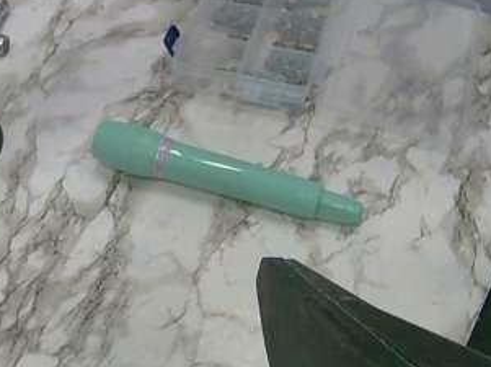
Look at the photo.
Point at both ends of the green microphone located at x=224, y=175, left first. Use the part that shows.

x=94, y=137 and x=363, y=217

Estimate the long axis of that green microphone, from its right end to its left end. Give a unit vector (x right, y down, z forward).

x=-0.95, y=-0.29, z=0.05

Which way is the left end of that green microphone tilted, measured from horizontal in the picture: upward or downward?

Up.

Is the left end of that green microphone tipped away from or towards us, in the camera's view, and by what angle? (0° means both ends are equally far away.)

5 degrees away.

